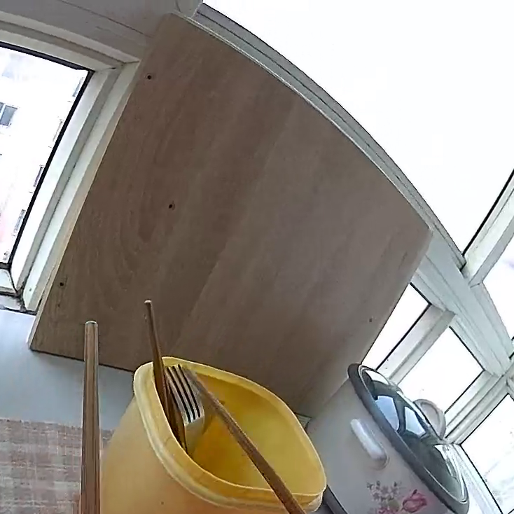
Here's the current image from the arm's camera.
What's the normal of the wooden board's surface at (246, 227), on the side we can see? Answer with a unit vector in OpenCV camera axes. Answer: x=0.55, y=0.32, z=-0.77
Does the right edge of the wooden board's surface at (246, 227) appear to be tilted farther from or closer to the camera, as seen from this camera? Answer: farther from the camera
